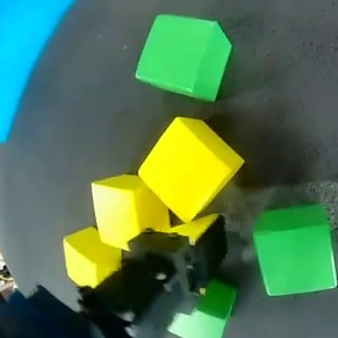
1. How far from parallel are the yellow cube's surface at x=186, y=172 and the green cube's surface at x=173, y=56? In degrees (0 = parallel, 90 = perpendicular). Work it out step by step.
Normal (right, down, forward): (-0.47, 0.16, -0.87)
Other normal: (-0.48, 0.19, -0.85)
Result: 2°
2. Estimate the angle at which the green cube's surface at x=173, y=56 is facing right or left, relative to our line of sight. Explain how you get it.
Normal (right, down, forward): (-0.48, 0.19, -0.85)
Result: 29° left
